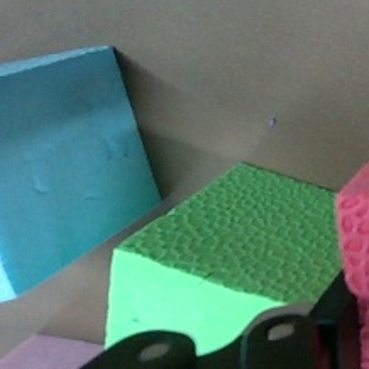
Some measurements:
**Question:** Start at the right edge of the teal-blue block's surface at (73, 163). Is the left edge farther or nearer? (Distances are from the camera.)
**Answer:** nearer

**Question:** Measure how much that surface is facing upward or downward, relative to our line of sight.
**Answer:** 6° up

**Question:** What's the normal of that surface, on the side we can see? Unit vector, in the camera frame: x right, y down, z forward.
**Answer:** x=0.77, y=-0.07, z=-0.63

